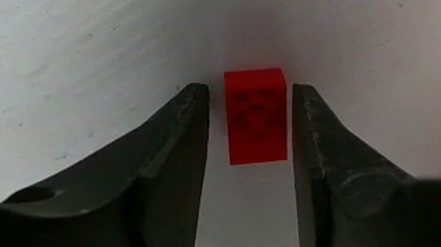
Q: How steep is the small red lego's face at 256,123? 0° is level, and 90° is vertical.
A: 1 degree
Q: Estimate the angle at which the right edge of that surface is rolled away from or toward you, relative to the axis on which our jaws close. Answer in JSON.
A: {"direction": "away", "degrees": 8}
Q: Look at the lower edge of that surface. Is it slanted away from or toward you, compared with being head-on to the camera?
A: away
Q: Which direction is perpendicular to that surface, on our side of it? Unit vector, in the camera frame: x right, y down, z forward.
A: (0.04, 0.48, -0.87)
